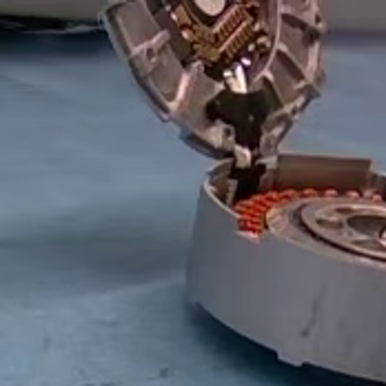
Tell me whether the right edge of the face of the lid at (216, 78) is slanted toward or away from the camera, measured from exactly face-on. away from the camera
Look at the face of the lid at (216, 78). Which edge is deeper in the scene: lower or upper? the upper edge
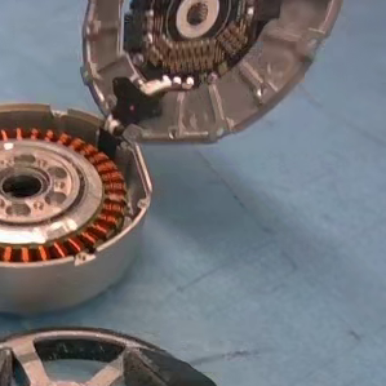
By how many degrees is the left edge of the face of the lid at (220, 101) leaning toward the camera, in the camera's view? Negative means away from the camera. -19
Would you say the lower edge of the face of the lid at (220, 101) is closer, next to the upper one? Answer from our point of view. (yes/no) yes
